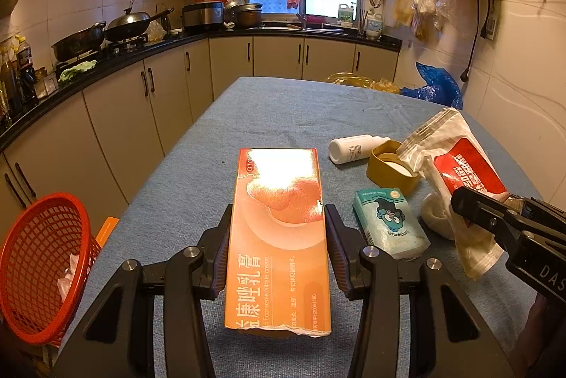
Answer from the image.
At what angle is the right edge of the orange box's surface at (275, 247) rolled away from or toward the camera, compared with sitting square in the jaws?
3° away
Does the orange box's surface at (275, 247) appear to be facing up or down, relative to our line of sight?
up
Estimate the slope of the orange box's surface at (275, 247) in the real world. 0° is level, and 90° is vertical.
13°
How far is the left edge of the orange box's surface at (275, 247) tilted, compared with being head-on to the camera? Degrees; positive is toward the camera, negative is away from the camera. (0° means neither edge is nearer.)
2
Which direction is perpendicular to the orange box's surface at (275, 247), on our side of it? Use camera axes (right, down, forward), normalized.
[0.07, -0.53, -0.85]
